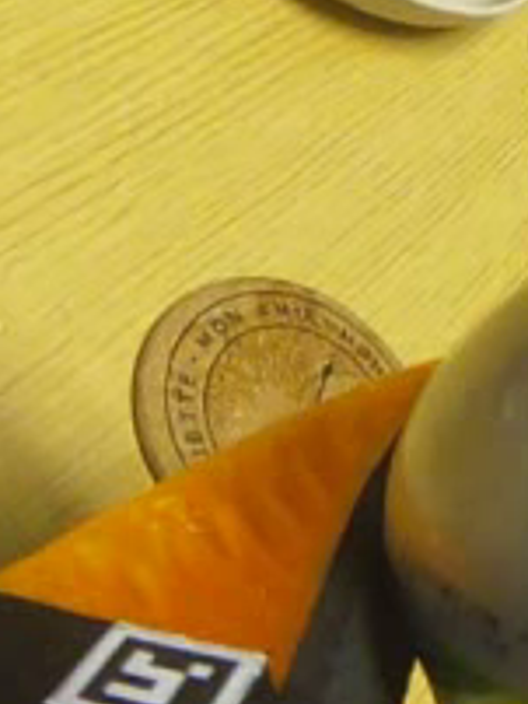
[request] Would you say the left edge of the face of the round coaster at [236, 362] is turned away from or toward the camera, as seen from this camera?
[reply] Toward.
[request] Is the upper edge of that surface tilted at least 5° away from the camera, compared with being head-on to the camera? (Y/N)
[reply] Y
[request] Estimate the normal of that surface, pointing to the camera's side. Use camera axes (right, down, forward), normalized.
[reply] (0.54, -0.32, -0.78)
